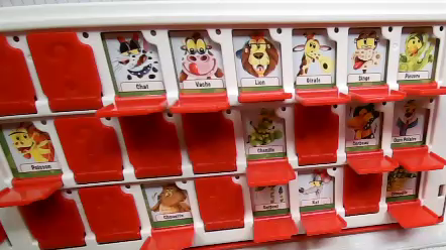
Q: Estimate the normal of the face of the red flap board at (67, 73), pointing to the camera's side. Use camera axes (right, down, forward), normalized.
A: (-0.02, 0.21, -0.98)
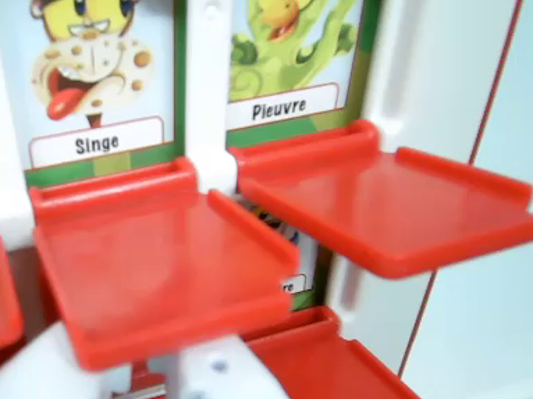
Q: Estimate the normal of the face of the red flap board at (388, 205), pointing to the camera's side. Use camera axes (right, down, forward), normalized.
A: (0.04, -0.93, -0.37)
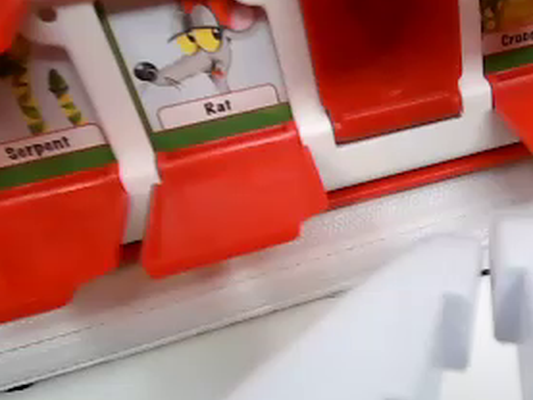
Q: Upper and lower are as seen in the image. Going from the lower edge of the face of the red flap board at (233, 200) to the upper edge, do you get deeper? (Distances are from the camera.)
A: Yep.
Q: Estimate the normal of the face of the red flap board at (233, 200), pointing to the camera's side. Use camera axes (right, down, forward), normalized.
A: (-0.21, -0.81, -0.54)
